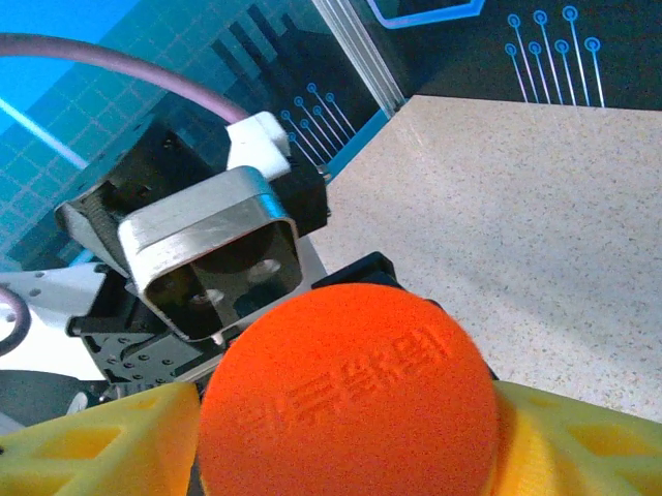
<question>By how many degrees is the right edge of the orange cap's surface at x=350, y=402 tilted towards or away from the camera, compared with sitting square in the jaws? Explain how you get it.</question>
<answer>Normal (right, down, forward): [-0.07, -0.57, -0.82]
Line between the fingertips: [1.00, -0.01, -0.01]
Result: towards by 3°</answer>
